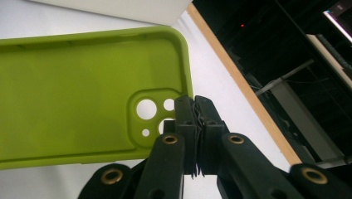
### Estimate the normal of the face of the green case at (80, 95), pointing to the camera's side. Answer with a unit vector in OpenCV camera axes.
[0.04, -0.05, -1.00]

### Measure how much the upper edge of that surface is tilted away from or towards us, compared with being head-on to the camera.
4 degrees away

